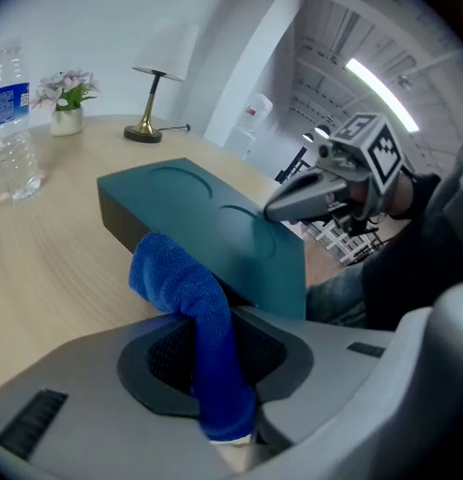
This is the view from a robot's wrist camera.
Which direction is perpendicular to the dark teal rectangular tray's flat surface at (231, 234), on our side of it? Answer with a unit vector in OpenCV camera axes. [0.48, -0.59, -0.64]
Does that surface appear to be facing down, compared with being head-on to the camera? No.
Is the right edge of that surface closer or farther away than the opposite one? Farther away.
